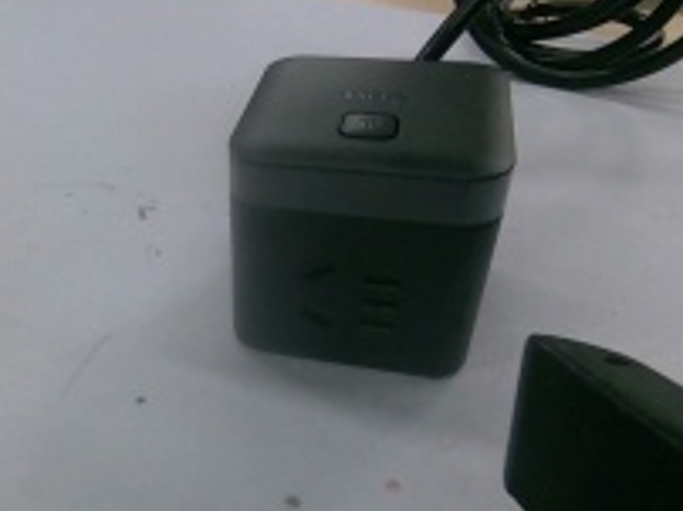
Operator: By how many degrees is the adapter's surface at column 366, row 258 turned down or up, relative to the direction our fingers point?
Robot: 24 degrees down
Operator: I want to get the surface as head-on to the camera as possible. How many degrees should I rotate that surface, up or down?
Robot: Turn it 35 degrees up
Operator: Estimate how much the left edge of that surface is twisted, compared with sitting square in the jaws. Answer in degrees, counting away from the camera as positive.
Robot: 18
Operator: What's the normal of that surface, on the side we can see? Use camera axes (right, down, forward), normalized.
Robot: (-0.12, 0.57, -0.82)
